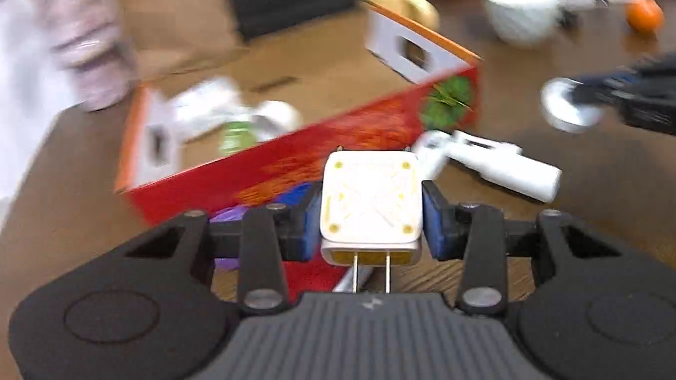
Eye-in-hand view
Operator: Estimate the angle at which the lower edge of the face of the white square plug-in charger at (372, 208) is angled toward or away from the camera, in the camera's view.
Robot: 25° toward
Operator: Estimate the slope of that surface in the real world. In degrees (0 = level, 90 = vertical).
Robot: 18°
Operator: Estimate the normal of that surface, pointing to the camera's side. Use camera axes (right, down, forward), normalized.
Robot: x=-0.12, y=-0.47, z=-0.88
